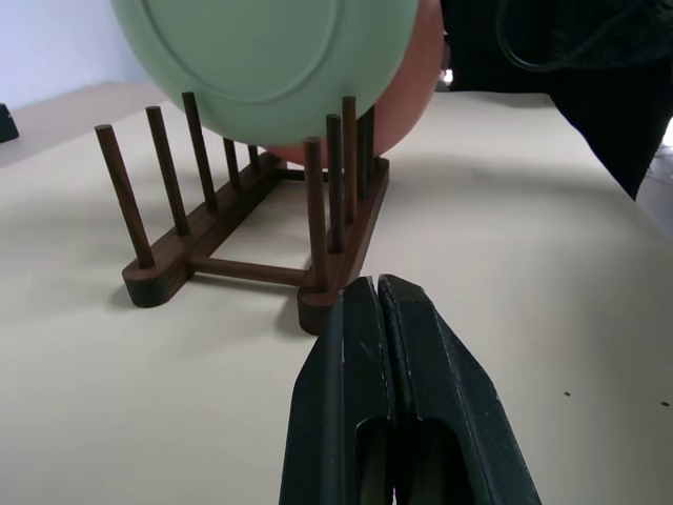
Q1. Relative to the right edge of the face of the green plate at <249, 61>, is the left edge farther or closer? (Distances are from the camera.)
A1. farther

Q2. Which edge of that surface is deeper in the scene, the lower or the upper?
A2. the lower edge

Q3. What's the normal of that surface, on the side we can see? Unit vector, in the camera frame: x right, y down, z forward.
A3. [-0.26, 0.53, -0.81]

